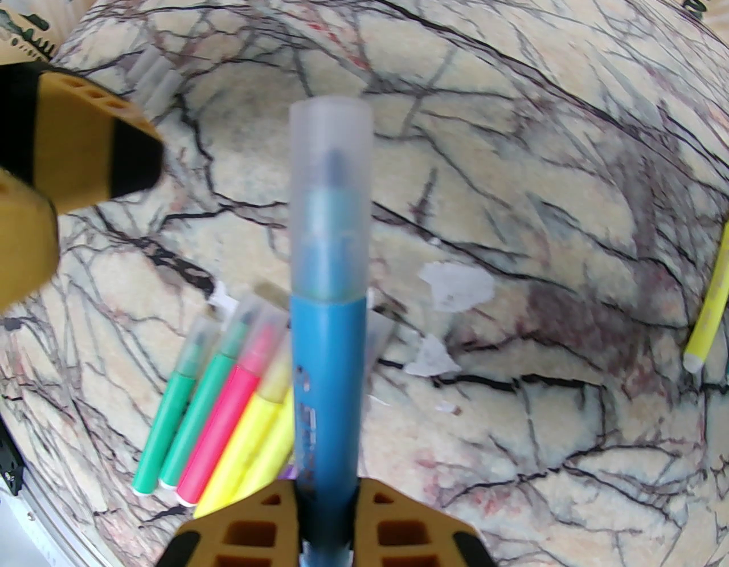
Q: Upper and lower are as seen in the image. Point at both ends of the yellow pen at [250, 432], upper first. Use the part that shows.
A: [298, 338] and [203, 522]
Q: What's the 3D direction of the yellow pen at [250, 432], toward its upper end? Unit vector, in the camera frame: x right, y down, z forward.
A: [0.45, -0.89, 0.06]
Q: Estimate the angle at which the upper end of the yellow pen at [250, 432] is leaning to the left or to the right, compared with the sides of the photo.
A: 27° right
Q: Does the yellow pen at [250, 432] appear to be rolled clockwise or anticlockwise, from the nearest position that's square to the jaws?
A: clockwise
